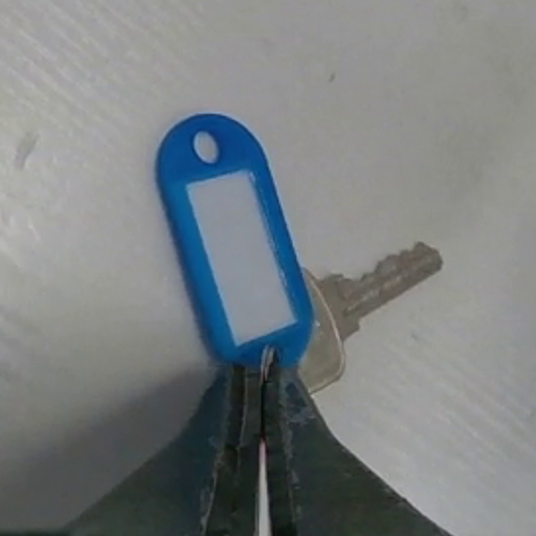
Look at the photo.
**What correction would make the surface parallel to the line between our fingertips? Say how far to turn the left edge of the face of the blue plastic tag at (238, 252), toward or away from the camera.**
turn it away from the camera by 34 degrees

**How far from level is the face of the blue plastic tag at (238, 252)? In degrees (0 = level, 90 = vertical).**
2 degrees

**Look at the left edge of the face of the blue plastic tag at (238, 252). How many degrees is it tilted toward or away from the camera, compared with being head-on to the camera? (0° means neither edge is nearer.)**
toward the camera by 32 degrees

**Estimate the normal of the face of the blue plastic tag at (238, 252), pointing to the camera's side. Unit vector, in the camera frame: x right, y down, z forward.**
[0.55, -0.13, -0.83]

